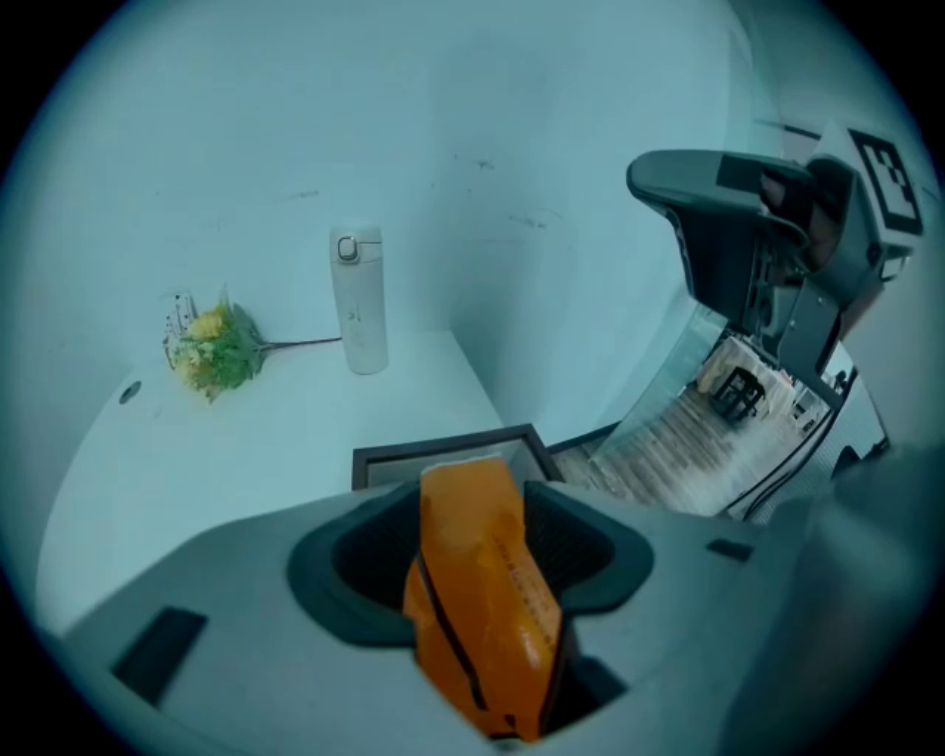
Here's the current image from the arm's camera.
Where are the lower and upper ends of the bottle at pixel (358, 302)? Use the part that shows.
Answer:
(368, 374) and (354, 225)
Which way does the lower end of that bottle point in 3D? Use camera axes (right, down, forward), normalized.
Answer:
(-0.18, 0.74, 0.65)
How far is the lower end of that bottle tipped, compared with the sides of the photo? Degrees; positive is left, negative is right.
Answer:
-5
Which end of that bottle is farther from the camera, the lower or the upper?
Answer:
the lower end
